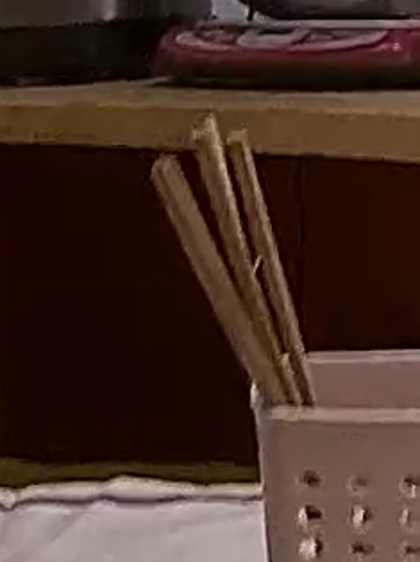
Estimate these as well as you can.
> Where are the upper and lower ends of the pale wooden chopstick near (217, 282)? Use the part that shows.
(156, 157) and (280, 406)
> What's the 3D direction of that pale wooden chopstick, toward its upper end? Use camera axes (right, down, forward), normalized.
[-0.41, -0.80, -0.44]
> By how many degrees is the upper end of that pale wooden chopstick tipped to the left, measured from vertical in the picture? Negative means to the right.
26
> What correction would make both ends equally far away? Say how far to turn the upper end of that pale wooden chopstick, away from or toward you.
turn it away from me by 27 degrees
